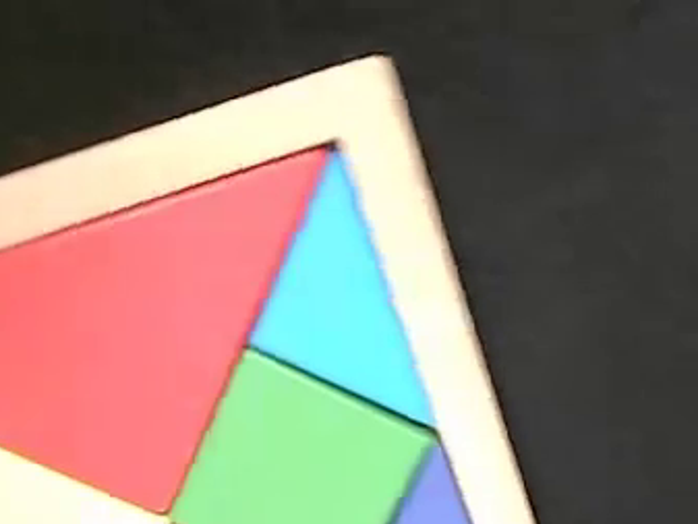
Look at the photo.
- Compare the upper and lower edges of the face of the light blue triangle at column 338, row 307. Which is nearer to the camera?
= The upper edge
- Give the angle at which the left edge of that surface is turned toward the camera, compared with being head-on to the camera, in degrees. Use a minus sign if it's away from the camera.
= -5
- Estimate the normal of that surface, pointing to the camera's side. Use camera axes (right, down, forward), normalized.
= x=-0.08, y=0.12, z=-0.99
